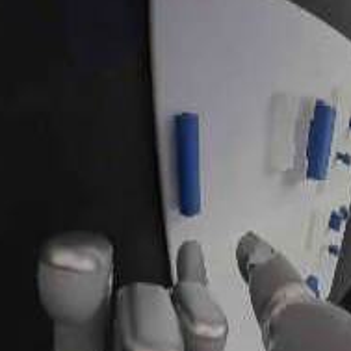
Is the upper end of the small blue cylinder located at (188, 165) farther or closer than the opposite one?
Closer.
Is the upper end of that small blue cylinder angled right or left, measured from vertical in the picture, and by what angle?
Left by 3°.
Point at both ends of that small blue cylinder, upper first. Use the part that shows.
(185, 113) and (190, 216)
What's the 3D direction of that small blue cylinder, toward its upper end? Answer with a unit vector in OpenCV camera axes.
[-0.09, -0.96, -0.26]
